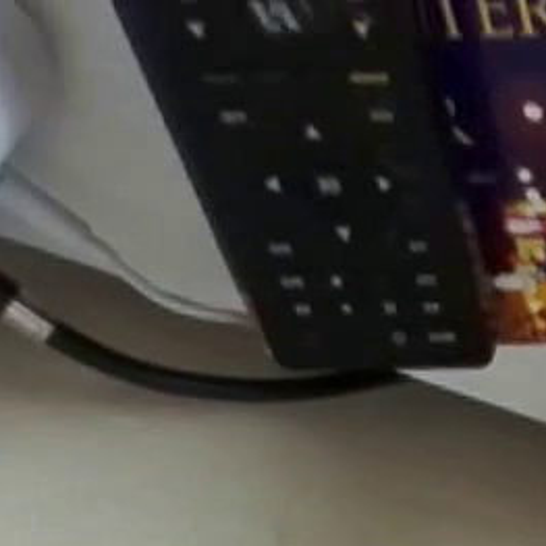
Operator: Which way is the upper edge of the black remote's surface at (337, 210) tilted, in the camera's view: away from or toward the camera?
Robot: Toward the camera.
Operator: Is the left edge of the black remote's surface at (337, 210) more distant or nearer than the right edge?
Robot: More distant.
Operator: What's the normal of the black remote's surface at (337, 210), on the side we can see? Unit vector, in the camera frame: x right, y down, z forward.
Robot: (-0.17, 0.51, -0.84)
